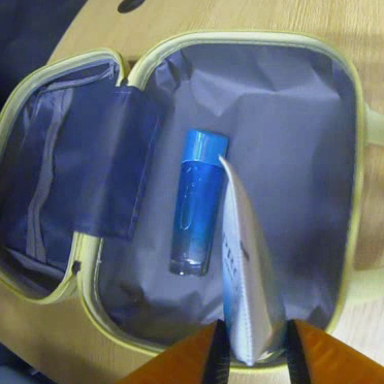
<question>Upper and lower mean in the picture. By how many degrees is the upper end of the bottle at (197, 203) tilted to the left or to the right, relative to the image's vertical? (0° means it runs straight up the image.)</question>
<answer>8° to the right</answer>
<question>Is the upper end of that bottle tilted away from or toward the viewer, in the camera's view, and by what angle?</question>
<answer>2° away from the viewer</answer>
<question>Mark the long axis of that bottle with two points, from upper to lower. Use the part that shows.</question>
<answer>(207, 130) and (188, 275)</answer>
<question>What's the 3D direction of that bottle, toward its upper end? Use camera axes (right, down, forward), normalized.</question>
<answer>[0.12, -0.99, 0.07]</answer>
